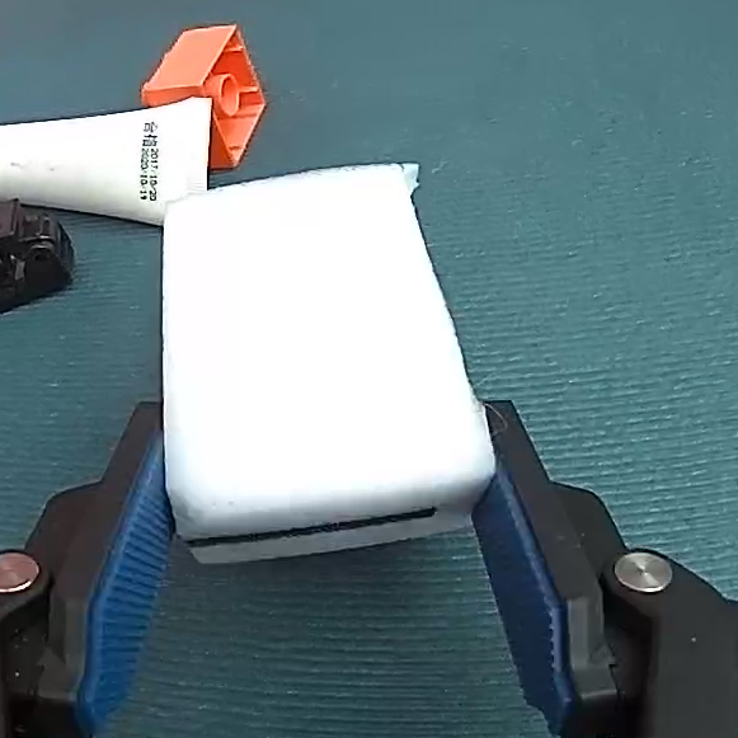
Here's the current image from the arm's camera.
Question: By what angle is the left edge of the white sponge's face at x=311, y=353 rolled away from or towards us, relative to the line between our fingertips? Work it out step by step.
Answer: Normal (right, down, forward): (-0.02, -0.51, -0.86)
Line between the fingertips: (1.00, 0.00, 0.07)
Result: 4° away from us

